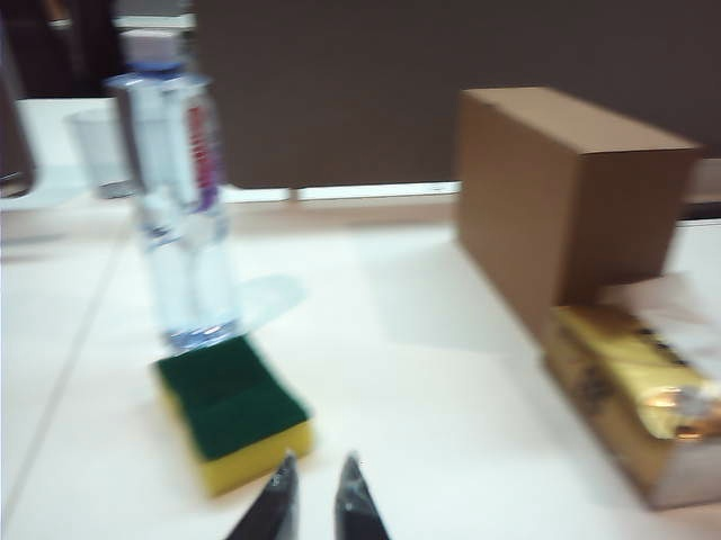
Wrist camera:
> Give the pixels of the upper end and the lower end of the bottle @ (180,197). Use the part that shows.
(153,30) and (204,347)
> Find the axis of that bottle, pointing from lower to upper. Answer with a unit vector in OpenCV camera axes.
(0.03, -0.86, -0.51)
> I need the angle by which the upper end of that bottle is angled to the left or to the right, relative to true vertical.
0 degrees.
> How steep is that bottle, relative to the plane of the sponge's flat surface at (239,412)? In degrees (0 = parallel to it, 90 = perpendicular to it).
88 degrees.
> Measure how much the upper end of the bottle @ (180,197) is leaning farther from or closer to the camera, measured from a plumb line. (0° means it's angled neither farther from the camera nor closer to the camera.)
1 degree closer.
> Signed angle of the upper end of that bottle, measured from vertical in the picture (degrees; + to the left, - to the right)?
9
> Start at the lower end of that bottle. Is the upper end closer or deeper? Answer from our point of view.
Closer.
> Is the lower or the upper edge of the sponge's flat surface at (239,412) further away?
Upper.
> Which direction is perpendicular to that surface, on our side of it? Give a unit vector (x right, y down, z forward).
(0.04, -0.88, -0.47)
